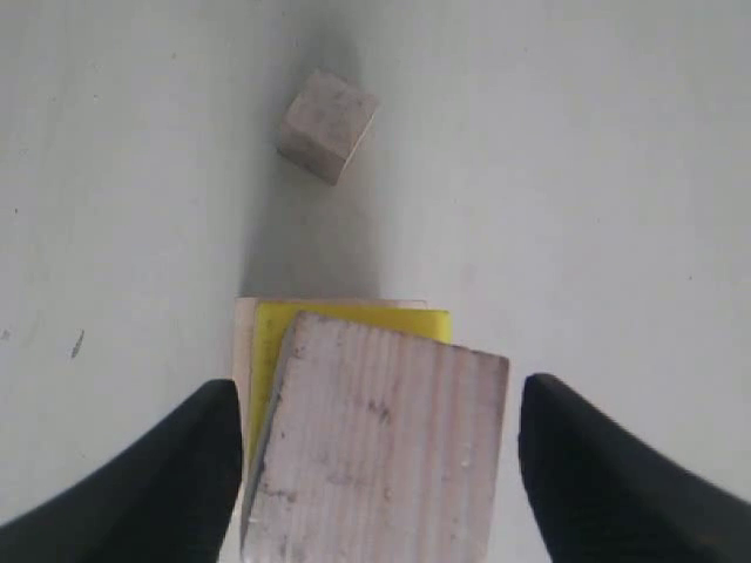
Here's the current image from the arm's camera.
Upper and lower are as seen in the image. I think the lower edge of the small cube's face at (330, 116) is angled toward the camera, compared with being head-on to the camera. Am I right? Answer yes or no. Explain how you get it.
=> Normal (right, down, forward): x=0.18, y=-0.16, z=-0.97
Result: yes
